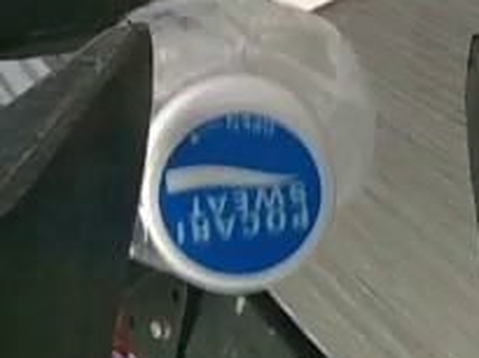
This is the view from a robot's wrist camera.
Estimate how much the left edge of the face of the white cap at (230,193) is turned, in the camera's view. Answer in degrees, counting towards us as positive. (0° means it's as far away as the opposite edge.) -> 7
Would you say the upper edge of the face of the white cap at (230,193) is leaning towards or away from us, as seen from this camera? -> towards
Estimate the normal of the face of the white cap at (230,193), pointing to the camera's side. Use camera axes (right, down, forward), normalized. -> [0.13, 0.23, -0.96]
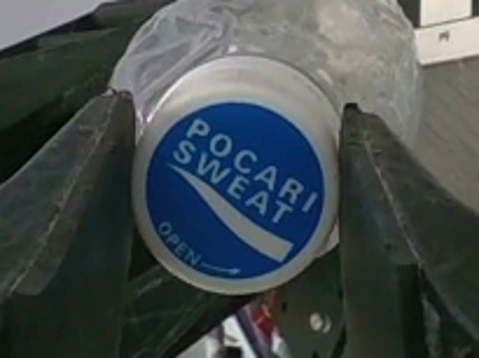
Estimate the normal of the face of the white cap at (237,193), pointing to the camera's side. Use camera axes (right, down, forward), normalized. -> [-0.07, 0.33, -0.94]
